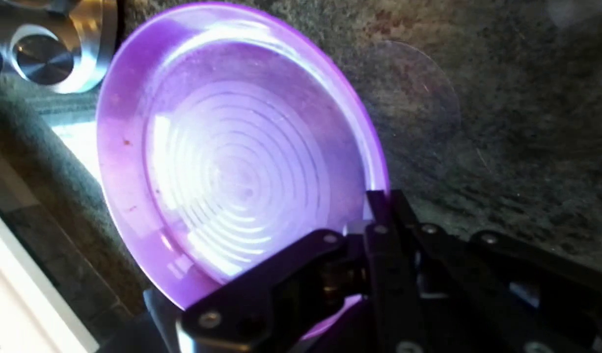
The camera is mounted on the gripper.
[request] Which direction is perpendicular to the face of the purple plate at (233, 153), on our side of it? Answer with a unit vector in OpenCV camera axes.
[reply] x=-0.43, y=0.30, z=-0.85
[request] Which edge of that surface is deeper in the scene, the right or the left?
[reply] Left.
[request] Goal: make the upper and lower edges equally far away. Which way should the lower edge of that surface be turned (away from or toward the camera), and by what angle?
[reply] Turn it 18 degrees toward the camera.
